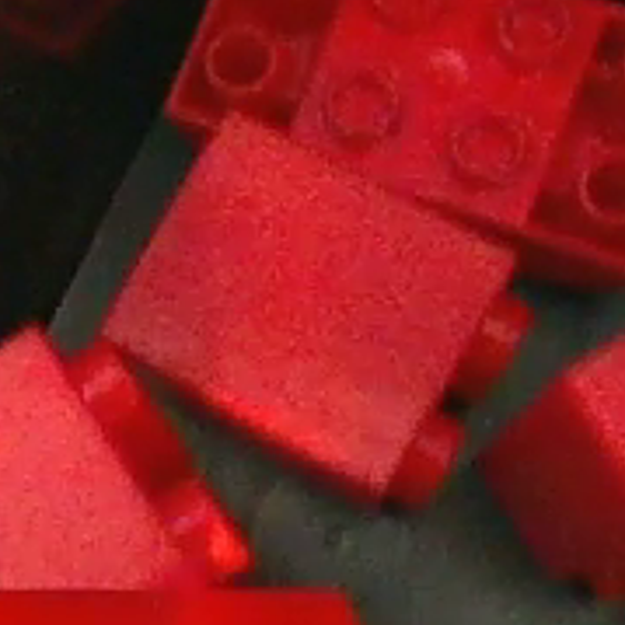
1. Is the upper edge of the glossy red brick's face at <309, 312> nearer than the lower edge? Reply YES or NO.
NO
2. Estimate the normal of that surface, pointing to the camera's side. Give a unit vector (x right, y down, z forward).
[0.04, -0.23, -0.97]
